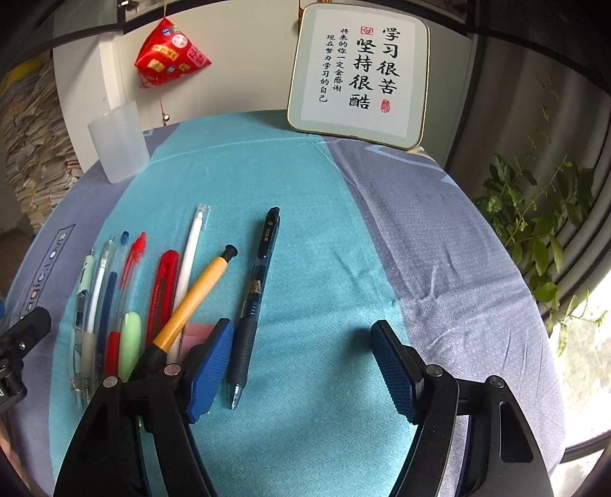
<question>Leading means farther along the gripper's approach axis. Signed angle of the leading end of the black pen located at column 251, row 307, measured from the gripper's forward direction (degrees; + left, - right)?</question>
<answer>-6</answer>
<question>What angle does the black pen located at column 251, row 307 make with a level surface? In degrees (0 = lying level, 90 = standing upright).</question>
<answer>1°</answer>
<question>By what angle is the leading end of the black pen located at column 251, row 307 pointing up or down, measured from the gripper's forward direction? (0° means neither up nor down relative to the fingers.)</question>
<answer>up by 35°</answer>
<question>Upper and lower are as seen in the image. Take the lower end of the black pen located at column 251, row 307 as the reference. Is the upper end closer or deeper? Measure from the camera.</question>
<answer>deeper</answer>
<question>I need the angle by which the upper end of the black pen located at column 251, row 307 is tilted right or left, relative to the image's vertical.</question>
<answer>right by 13°</answer>
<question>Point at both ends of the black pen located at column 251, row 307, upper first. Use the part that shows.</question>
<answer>column 277, row 207 and column 230, row 408</answer>
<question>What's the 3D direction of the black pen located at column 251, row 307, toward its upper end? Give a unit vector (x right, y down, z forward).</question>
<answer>[0.08, -0.73, 0.68]</answer>
